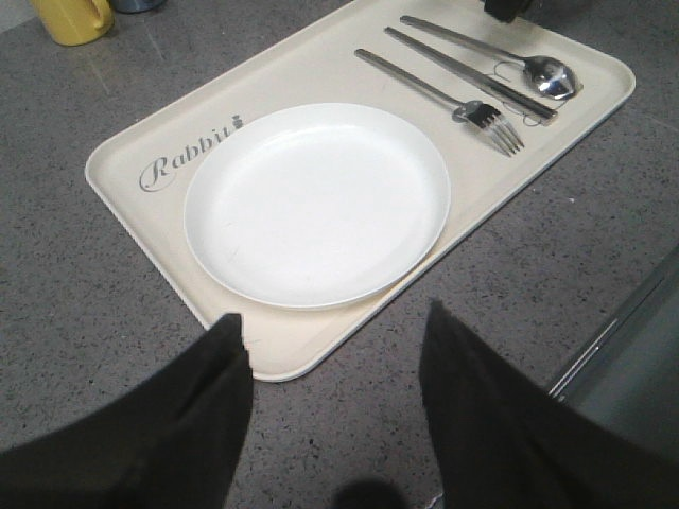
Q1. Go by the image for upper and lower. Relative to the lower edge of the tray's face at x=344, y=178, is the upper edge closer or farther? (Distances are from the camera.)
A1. farther

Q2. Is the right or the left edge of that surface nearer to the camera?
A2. right

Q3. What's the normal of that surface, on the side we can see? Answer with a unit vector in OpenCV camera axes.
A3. x=-0.11, y=-0.57, z=-0.81

